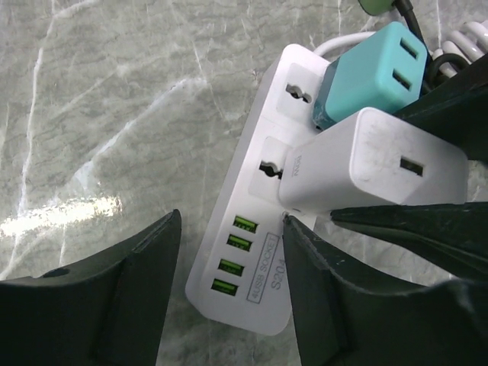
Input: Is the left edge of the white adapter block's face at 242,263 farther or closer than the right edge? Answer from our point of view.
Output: Closer
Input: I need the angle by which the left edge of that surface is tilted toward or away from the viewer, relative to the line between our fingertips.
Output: 13° toward the viewer
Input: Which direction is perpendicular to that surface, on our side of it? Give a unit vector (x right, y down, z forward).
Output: x=0.23, y=-0.11, z=-0.97
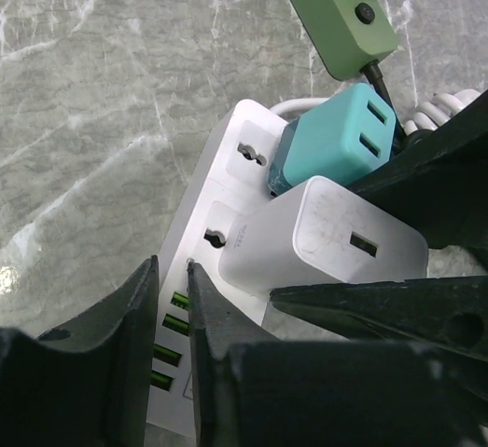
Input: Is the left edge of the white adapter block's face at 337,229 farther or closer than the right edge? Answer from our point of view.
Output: Closer
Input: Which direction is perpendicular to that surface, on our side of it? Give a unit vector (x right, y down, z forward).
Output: x=0.44, y=-0.24, z=-0.86
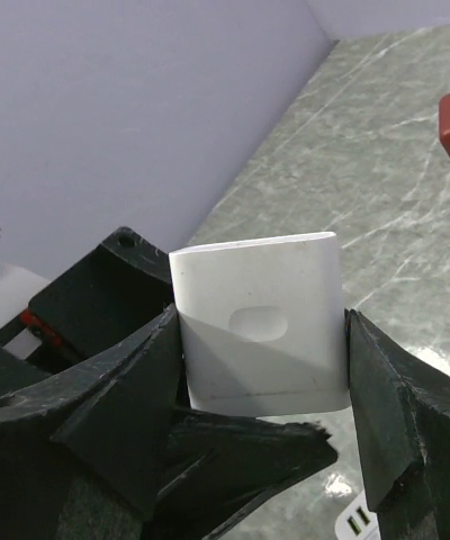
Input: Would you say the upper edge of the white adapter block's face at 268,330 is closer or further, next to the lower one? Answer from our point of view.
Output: Closer
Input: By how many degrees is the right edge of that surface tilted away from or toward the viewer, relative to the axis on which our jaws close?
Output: 2° toward the viewer
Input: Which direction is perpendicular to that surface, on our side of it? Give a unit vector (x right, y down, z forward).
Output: x=-0.17, y=0.17, z=-0.97
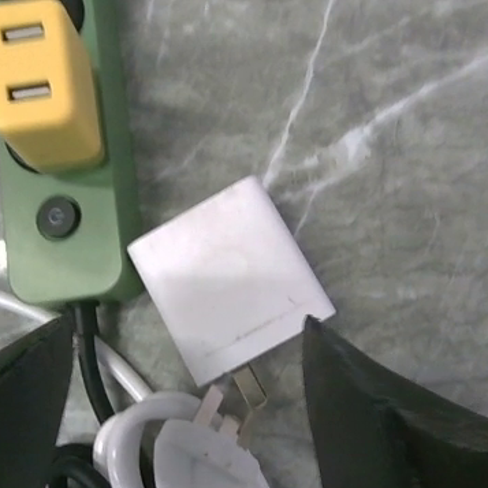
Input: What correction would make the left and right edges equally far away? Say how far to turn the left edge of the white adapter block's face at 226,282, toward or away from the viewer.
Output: Turn it 8° toward the viewer
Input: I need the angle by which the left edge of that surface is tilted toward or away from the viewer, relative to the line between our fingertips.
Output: 10° away from the viewer
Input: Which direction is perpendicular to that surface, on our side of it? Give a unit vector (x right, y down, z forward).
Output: x=-0.11, y=-0.15, z=-0.98
